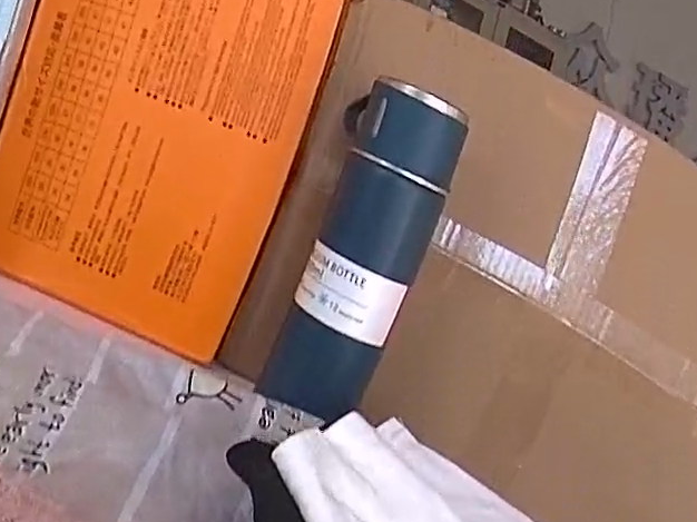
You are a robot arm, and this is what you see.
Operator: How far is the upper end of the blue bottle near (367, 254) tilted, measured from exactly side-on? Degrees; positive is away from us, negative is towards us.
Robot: -7
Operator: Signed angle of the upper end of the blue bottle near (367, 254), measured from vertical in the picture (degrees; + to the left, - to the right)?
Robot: -20
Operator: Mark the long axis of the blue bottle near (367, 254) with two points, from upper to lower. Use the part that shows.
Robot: (420, 88) and (300, 416)
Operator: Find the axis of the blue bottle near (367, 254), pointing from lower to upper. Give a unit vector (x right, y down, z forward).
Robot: [0.38, -0.92, -0.13]
